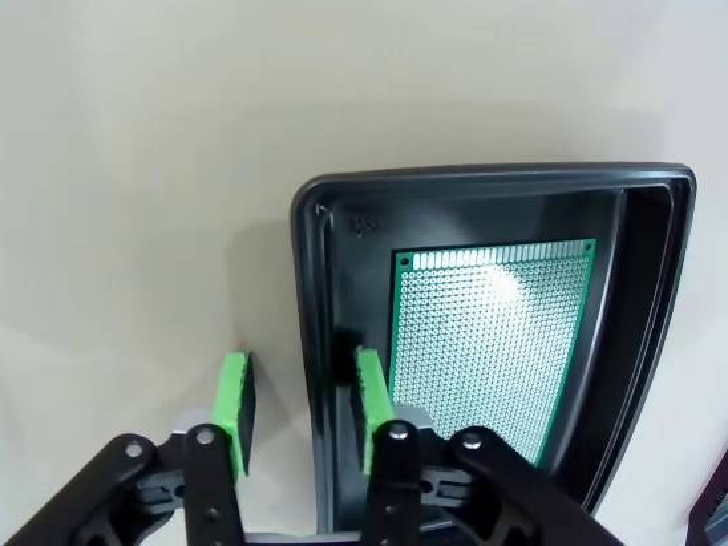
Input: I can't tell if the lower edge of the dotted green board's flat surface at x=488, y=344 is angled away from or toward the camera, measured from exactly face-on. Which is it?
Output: away
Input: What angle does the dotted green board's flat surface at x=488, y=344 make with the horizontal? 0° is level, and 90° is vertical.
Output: 0°
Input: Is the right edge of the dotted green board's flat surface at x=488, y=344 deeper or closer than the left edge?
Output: deeper
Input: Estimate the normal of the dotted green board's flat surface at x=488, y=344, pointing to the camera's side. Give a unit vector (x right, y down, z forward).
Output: (0.20, 0.39, -0.90)
